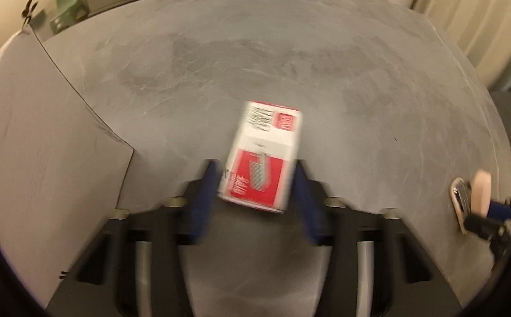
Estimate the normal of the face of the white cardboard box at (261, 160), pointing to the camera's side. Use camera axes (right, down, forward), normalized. [-0.03, -0.29, -0.96]
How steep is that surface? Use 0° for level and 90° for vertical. 4 degrees
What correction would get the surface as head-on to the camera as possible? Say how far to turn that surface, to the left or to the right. 0 degrees
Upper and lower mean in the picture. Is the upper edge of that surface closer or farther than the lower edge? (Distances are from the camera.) farther
